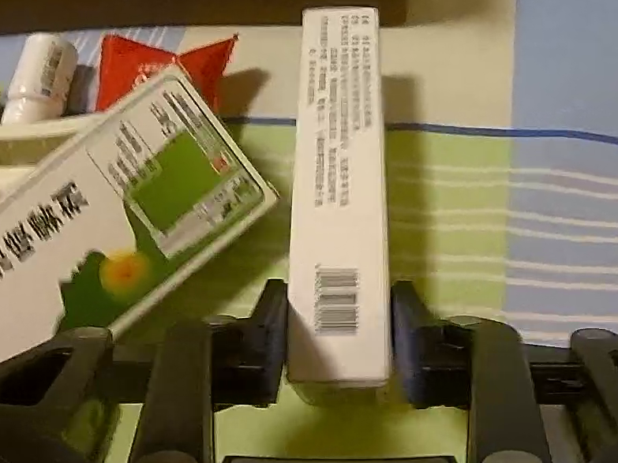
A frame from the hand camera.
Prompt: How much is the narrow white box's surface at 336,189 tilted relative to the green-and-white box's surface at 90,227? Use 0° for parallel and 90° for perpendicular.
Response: 35°

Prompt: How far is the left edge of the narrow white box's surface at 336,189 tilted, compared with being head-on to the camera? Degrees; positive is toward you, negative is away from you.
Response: -5

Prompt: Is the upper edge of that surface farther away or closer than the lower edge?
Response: farther away

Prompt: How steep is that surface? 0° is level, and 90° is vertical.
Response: 3°

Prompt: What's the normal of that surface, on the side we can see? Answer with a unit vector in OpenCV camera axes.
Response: (-0.12, -0.43, -0.89)

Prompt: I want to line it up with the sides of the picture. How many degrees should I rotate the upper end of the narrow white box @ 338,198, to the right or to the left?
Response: 0°

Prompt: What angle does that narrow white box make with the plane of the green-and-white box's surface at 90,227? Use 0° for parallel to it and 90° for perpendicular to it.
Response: 26°

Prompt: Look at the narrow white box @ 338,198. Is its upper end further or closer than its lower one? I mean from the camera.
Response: further

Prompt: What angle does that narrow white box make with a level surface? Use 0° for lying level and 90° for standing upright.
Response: 1°

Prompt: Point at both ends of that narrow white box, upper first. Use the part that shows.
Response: 337,7 and 339,388

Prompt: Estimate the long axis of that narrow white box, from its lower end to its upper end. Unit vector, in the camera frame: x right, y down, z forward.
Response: (0.02, -0.90, 0.44)

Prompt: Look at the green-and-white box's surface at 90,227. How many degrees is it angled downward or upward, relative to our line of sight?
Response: down by 2°

